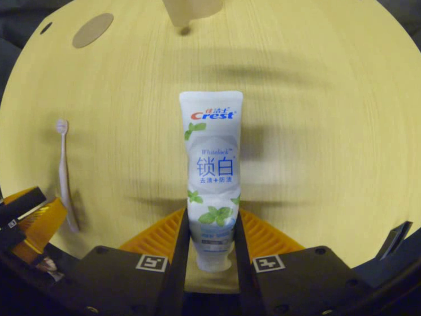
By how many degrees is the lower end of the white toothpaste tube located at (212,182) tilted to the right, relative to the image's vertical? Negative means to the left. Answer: -1
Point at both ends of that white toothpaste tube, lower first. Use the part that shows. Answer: (211,272) and (213,91)
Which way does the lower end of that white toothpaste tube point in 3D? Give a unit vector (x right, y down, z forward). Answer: [-0.01, 1.00, 0.04]
